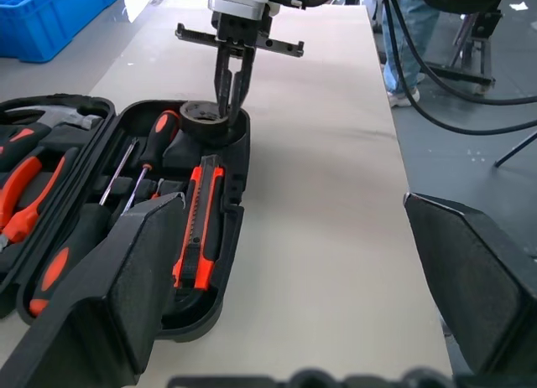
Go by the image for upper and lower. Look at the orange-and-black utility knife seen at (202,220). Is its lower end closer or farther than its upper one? Closer
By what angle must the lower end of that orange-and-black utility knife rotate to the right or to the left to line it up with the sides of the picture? Turn it 7 degrees right
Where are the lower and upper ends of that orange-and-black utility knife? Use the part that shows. (194,289) and (210,154)
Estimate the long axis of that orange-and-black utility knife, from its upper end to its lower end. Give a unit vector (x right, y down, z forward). x=0.03, y=0.78, z=-0.63
